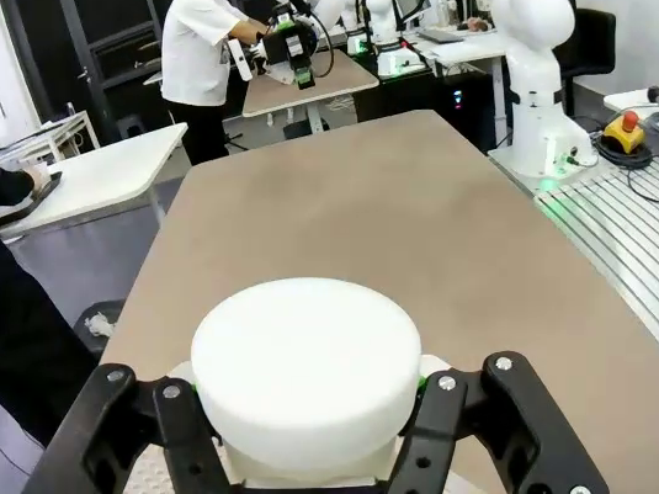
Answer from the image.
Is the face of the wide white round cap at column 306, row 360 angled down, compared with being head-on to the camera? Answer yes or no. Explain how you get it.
Normal (right, down, forward): (-0.07, -0.82, -0.56)
Result: no
